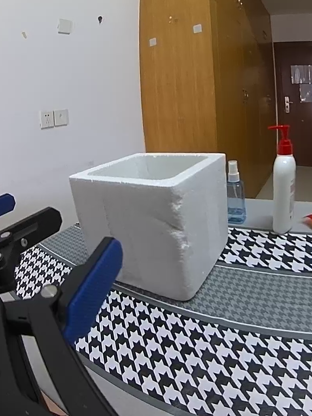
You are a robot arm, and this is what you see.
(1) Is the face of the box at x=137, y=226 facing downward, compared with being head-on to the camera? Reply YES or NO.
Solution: YES
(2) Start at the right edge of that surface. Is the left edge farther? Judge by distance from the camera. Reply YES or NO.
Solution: YES
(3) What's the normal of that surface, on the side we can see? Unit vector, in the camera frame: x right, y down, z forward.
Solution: (-0.54, 0.38, -0.75)
